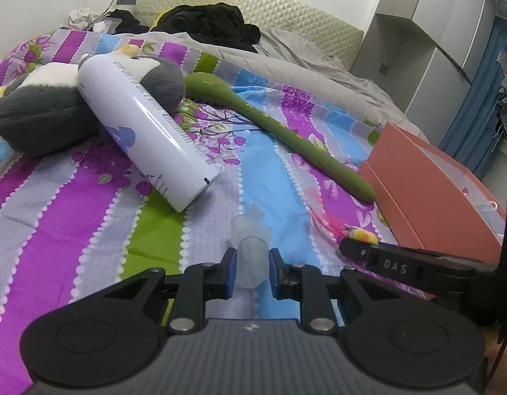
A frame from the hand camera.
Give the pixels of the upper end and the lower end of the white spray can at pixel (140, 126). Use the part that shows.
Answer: (85, 58) and (200, 193)
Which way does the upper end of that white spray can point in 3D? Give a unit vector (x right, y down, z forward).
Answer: [-0.68, -0.73, -0.09]
